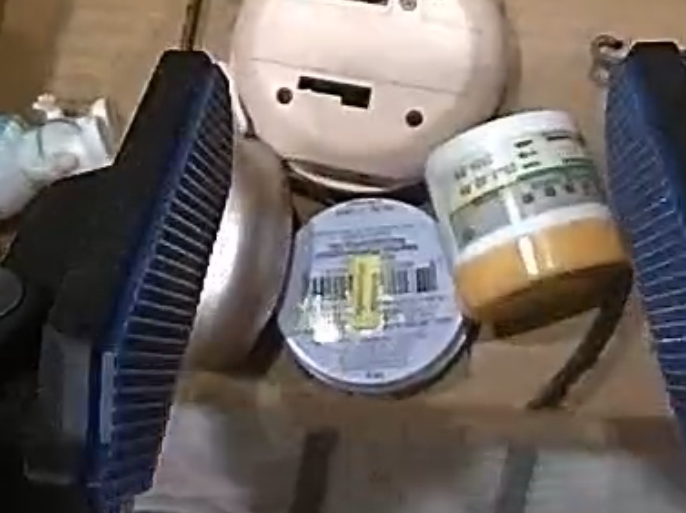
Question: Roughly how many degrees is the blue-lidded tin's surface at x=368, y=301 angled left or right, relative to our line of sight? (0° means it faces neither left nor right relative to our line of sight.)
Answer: 11 deg left

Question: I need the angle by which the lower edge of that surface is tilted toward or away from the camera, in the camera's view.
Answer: 2 deg toward the camera

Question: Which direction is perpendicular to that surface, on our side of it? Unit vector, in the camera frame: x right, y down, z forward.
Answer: (-0.21, -0.08, -0.97)

